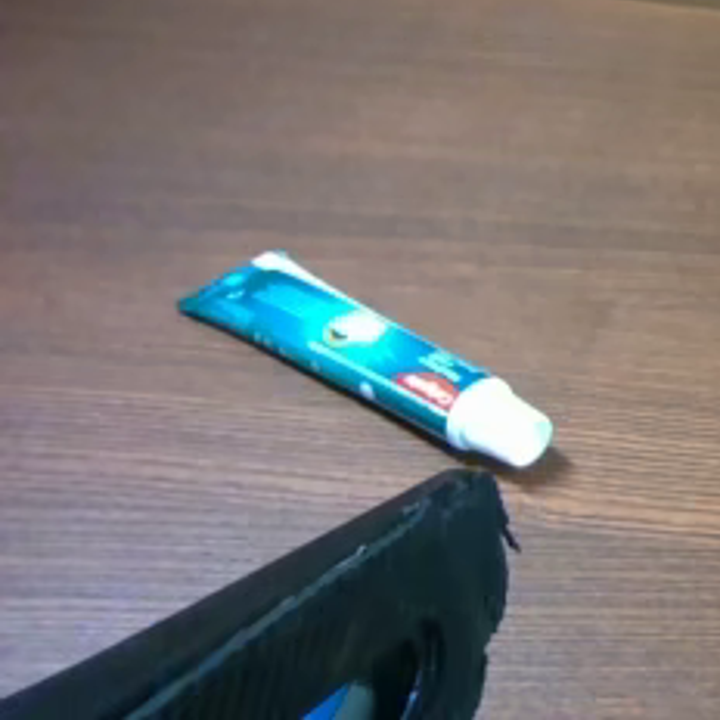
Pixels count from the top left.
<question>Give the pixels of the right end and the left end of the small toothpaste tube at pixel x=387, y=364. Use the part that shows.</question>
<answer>x=543, y=450 and x=211, y=267</answer>
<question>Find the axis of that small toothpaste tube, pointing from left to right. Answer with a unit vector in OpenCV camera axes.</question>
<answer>[0.58, 0.39, -0.72]</answer>
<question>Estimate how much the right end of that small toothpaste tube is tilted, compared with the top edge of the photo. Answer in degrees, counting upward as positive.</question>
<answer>-29</answer>
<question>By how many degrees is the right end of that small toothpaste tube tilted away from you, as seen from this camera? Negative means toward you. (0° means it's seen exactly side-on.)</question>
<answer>-46</answer>
